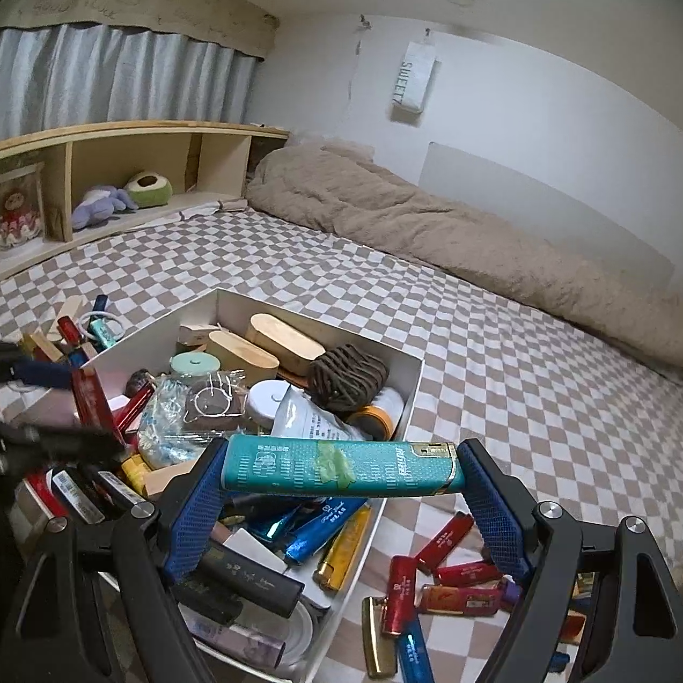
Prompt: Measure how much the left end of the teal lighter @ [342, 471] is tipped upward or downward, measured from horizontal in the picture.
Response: 1 deg up

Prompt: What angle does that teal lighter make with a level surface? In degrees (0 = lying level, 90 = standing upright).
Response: 7 deg

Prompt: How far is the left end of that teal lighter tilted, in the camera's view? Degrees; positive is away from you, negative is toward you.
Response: -4

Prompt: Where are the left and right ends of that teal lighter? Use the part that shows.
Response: [220, 463] and [464, 468]

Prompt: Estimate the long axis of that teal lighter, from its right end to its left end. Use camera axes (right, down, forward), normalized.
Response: (-1.00, -0.04, -0.04)

